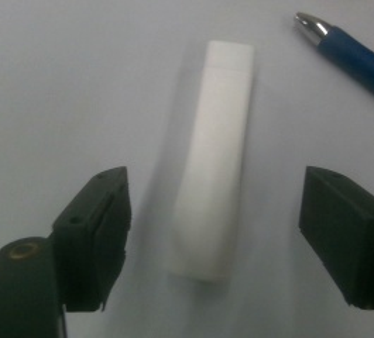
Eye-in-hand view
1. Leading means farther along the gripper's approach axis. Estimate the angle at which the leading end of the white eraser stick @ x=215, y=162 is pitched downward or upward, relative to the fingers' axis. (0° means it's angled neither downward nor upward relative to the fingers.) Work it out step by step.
Ends: upper x=231, y=43; lower x=198, y=279
Axis, lower to upper (right, down, forward): [0.15, -0.97, 0.17]
Fingers: [0.00, -0.30, 0.95]
Result: Upward by 63 degrees
